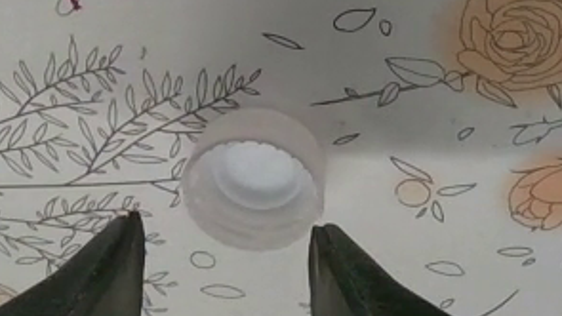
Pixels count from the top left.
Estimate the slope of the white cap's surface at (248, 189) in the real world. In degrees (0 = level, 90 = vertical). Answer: 6 deg.
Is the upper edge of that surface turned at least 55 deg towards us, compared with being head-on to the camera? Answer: No.
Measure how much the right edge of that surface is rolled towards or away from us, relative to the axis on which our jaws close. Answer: 5 deg towards.
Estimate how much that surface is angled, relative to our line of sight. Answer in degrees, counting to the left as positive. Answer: 5
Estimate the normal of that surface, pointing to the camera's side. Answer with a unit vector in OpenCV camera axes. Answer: [-0.03, 0.50, -0.86]
